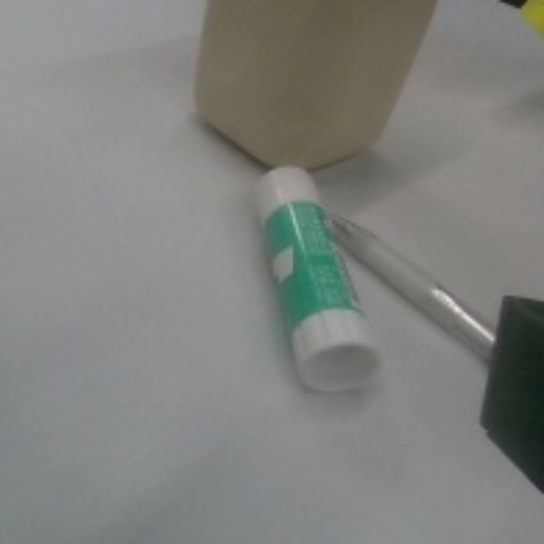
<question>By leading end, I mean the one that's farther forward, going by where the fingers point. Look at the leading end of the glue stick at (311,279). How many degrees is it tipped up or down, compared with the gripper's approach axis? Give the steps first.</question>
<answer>Ends: upper (278,168); lower (345,391)
Axis, lower to upper (right, down, forward): (-0.16, -0.69, 0.70)
Fingers: (-0.17, -0.28, 0.95)
Result: Up by 28 deg.</answer>
